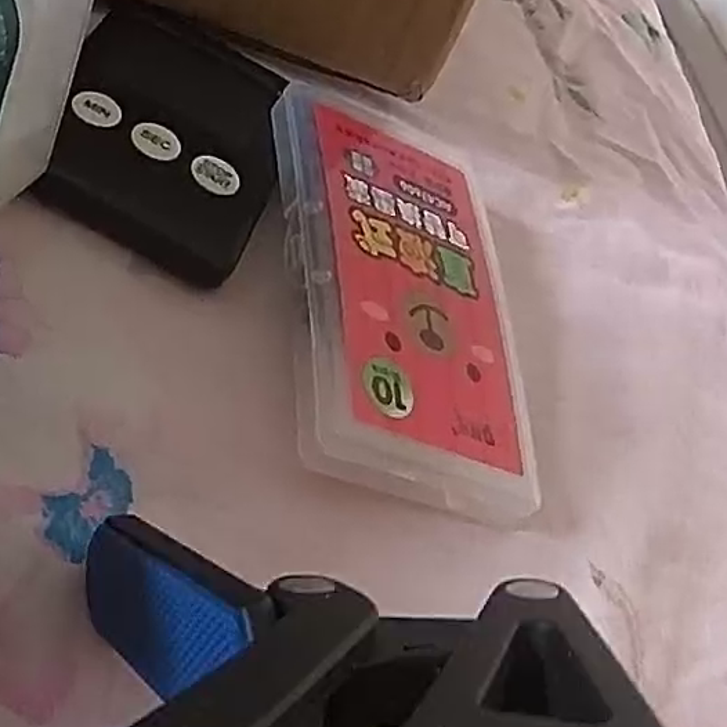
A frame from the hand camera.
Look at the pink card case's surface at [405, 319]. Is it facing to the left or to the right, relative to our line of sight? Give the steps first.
Normal (right, down, forward): (0.59, -0.49, -0.64)
Result: to the right
